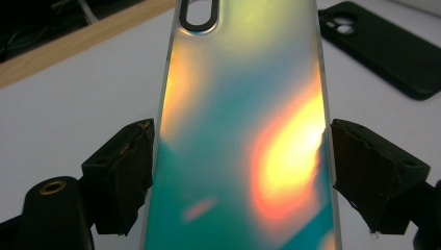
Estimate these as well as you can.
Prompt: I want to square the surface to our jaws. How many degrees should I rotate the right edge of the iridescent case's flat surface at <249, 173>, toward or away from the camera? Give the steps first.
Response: Normal (right, down, forward): [-0.04, -0.23, -0.97]
Line between the fingertips: [1.00, 0.00, 0.00]
Result: turn it 2 degrees away from the camera

